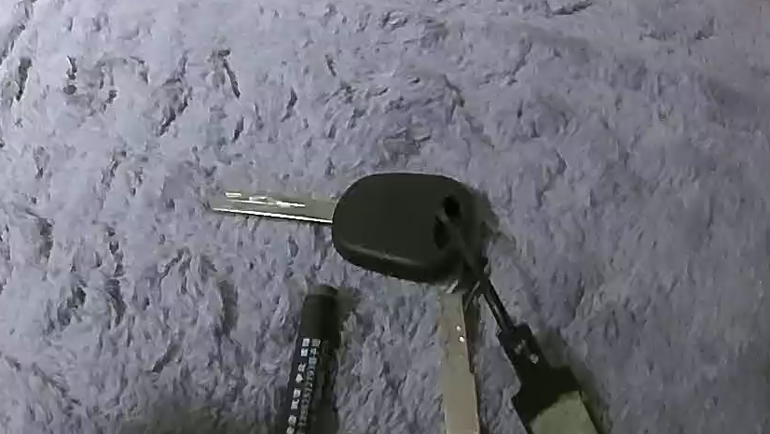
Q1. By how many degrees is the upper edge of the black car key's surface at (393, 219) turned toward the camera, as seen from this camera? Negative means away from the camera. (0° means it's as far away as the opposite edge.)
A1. -32

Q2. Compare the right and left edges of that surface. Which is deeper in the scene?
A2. The left edge

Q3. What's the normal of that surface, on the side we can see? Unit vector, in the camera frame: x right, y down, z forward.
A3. x=-0.22, y=-0.52, z=-0.83

